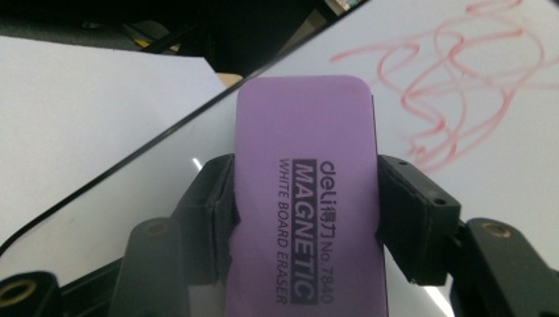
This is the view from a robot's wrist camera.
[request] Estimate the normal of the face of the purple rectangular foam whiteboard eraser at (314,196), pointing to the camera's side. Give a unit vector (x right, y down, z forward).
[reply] (-0.04, -0.12, -0.99)
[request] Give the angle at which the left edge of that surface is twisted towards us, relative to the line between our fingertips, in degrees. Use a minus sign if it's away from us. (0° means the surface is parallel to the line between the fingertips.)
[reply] -3
